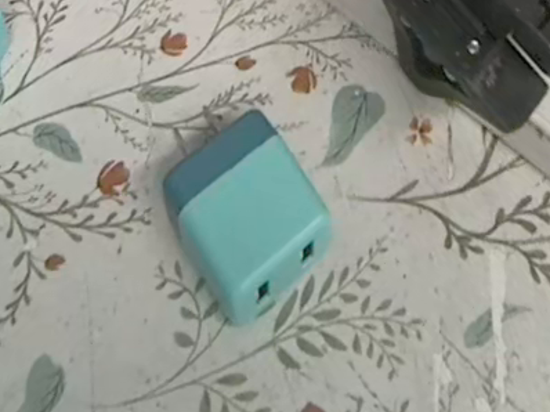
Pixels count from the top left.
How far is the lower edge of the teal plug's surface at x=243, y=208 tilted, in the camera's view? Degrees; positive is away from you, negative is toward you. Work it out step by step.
Normal (right, down, forward): [-0.02, -0.40, -0.92]
Result: -23
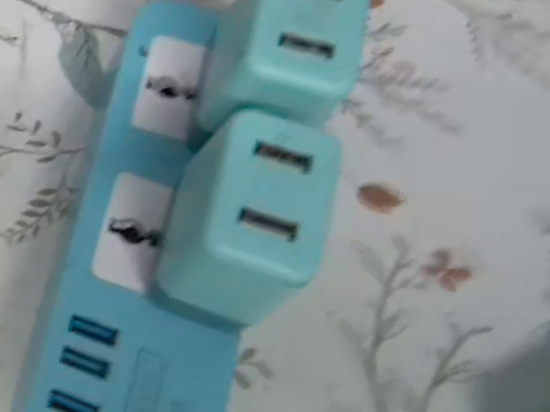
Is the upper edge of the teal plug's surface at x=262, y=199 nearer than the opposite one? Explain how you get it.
Normal (right, down, forward): [0.38, -0.37, -0.85]
Result: no
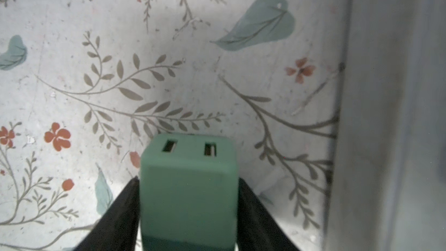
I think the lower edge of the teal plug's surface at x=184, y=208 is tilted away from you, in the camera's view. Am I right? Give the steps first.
Normal (right, down, forward): [0.09, 0.32, -0.94]
Result: yes
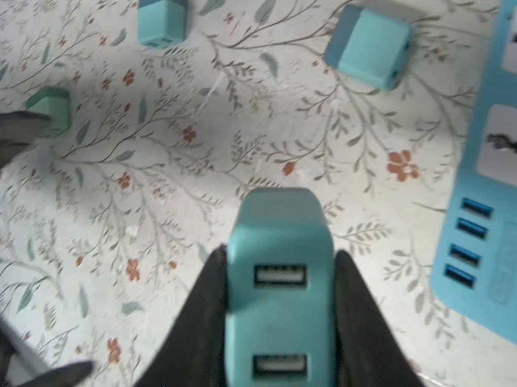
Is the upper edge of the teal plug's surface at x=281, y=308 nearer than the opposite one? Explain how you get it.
Normal (right, down, forward): [-0.07, 0.19, -0.98]
Result: yes
